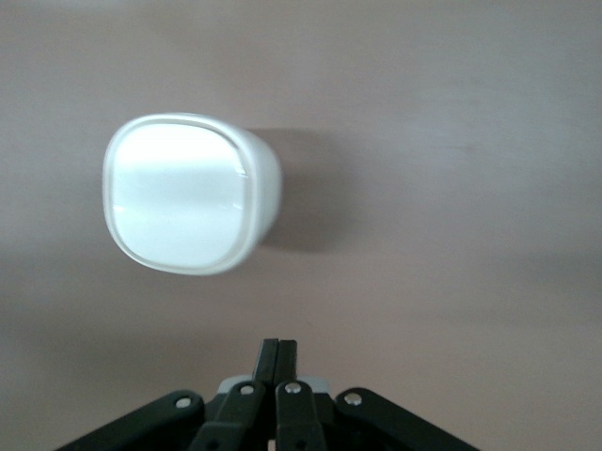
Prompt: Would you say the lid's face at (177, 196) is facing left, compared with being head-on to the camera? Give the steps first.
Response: Normal (right, down, forward): [-0.12, 0.21, -0.97]
Result: yes

